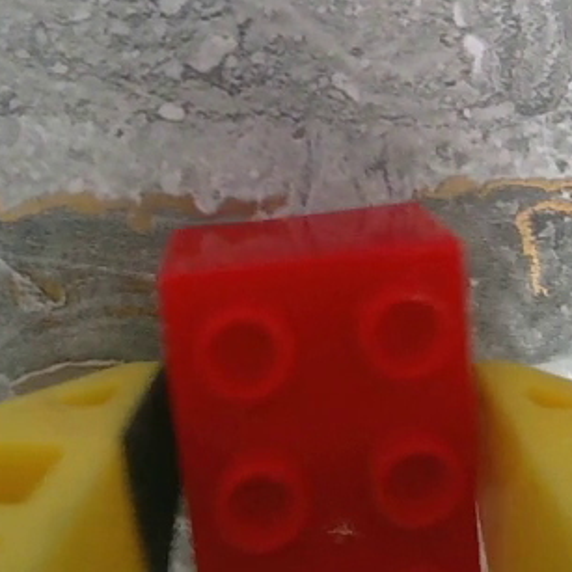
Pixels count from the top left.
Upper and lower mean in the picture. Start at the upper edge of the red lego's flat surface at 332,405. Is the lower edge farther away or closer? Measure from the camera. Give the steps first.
Normal (right, down, forward): [0.05, 0.32, -0.95]
Result: Farther away
